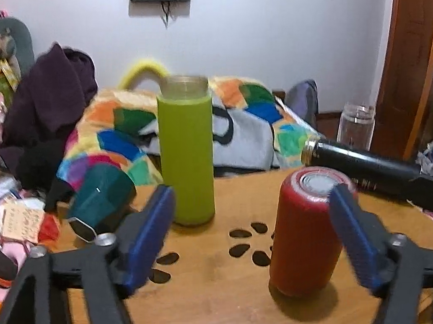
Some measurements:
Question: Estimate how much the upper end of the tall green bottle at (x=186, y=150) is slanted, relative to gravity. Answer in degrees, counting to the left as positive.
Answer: 4

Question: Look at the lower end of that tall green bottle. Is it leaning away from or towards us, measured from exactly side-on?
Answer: Away

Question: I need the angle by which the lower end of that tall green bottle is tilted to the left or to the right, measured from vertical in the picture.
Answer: Right by 8°

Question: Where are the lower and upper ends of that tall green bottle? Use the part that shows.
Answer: (x=199, y=226) and (x=178, y=74)

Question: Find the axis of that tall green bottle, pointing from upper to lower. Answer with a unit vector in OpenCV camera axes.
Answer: [0.08, 0.88, 0.47]

